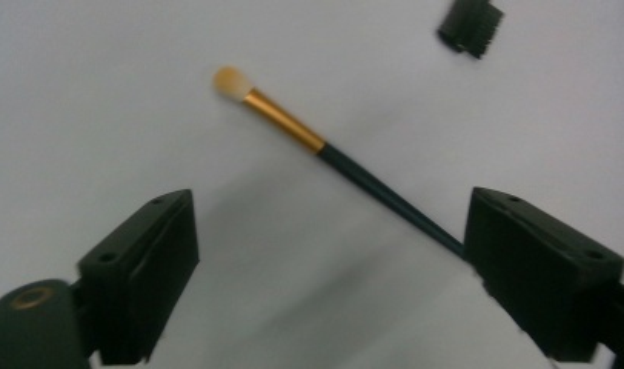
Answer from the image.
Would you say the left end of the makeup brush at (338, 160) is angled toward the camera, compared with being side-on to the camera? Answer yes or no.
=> Yes.
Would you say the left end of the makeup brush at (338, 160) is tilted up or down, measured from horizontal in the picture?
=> Up.
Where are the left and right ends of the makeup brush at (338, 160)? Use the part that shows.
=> (217, 71) and (463, 254)
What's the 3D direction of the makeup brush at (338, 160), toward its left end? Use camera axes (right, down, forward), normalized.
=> [-0.78, -0.55, -0.29]
